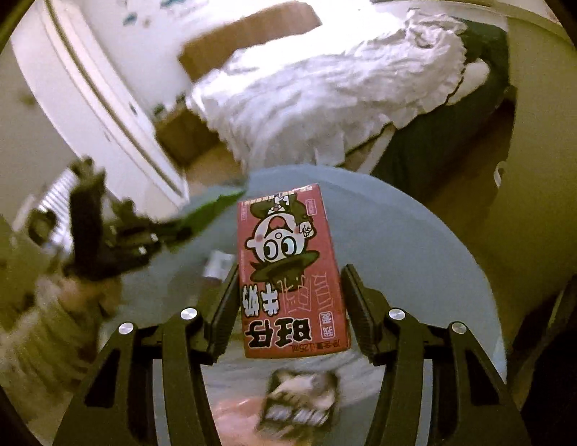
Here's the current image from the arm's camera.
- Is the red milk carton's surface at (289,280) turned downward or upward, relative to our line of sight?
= Upward
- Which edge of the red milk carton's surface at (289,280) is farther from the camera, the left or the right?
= The left edge
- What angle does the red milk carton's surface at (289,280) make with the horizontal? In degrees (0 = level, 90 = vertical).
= 16 degrees
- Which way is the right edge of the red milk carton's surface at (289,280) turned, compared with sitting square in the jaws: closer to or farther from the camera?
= Closer to the camera
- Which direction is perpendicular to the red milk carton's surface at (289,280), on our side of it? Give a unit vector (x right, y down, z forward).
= x=-0.21, y=-0.41, z=-0.89
